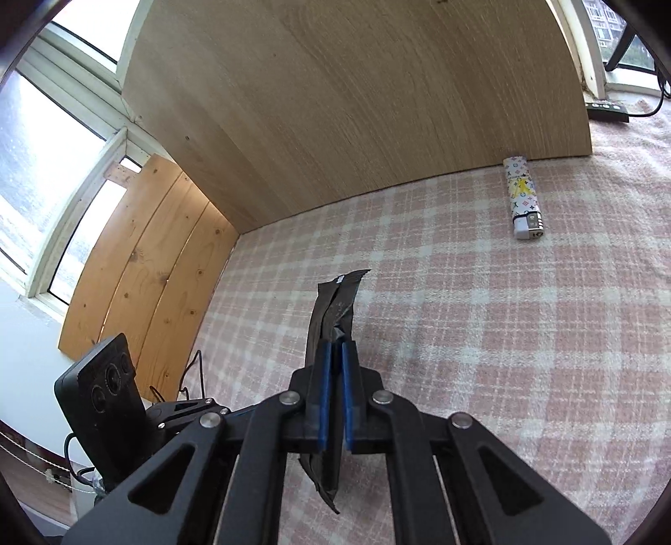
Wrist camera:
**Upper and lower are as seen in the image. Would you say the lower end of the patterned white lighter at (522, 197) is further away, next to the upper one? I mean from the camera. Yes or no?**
No

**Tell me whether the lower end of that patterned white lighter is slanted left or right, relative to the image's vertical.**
Right

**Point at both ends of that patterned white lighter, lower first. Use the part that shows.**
(530, 239) and (512, 156)

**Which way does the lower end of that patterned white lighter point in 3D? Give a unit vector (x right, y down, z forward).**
x=-0.27, y=0.89, z=-0.38

